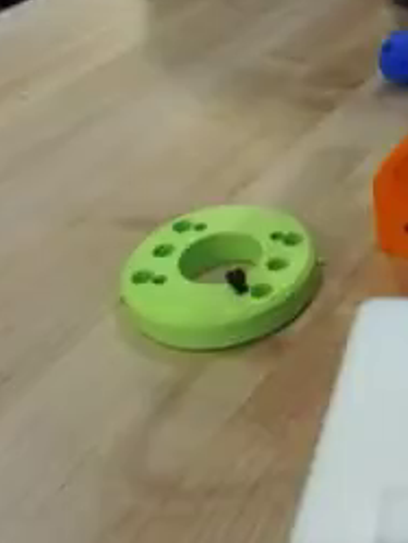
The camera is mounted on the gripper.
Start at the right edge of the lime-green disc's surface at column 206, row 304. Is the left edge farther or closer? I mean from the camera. Farther.
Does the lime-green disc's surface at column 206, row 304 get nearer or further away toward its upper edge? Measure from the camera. Further away.
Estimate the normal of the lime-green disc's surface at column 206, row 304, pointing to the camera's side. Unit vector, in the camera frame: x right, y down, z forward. x=-0.22, y=-0.74, z=-0.64
